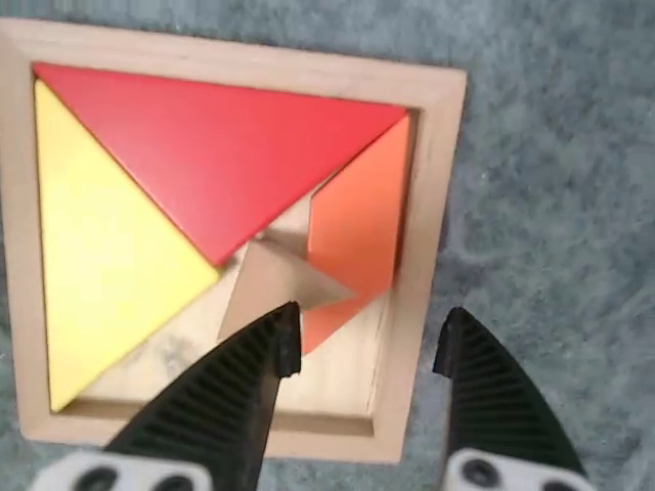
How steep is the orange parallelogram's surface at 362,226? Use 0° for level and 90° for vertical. 4 deg
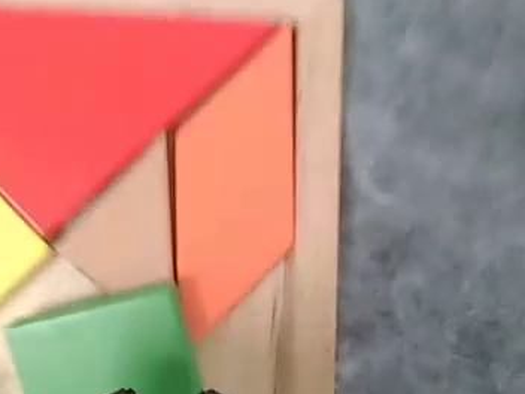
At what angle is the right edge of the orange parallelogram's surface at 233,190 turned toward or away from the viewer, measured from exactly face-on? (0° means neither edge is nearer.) 5 deg away
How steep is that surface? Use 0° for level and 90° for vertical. 6 deg
